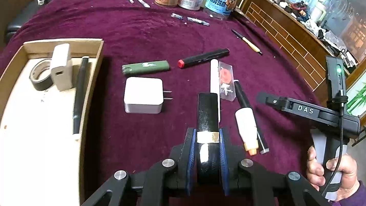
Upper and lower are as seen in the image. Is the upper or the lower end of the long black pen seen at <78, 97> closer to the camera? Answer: lower
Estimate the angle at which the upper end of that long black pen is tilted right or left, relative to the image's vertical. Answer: right by 6 degrees
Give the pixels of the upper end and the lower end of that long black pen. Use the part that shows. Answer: <86, 55> and <77, 139>
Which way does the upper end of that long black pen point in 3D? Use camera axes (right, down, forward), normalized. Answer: (-0.29, -0.82, 0.49)
